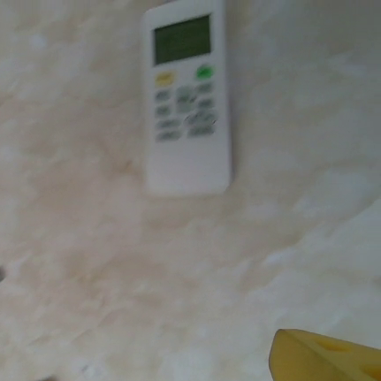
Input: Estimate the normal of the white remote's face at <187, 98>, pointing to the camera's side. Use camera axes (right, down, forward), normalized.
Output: (-0.20, -0.13, -0.97)
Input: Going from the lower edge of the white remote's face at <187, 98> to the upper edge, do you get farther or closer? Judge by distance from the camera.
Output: Farther
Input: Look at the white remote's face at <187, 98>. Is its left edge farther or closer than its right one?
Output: Farther
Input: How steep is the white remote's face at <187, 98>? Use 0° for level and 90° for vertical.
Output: 2 degrees
